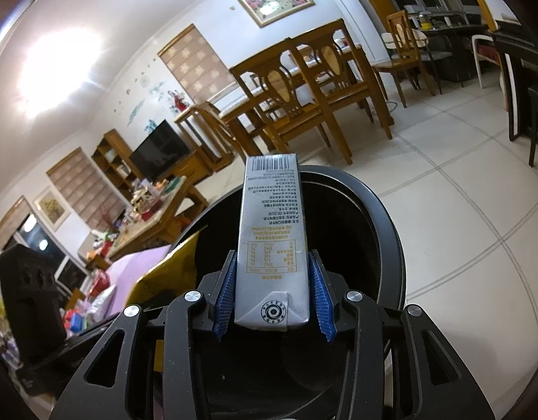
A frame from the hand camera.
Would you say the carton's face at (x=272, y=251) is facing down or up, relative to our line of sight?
up
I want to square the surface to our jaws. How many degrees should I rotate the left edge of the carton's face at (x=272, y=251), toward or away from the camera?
turn it 4 degrees toward the camera
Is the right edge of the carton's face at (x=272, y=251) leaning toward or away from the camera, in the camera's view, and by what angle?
4 degrees toward
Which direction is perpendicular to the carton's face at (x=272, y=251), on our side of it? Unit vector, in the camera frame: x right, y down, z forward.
x=-0.07, y=-0.56, z=-0.83
